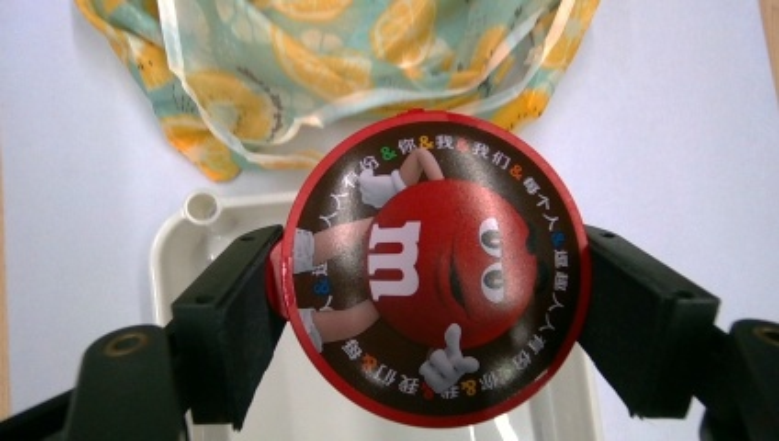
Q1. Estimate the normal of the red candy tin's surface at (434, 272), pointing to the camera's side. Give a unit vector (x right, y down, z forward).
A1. x=0.05, y=-0.03, z=-1.00

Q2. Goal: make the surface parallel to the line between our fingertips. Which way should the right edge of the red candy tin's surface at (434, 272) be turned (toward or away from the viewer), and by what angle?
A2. Turn it 3° toward the viewer

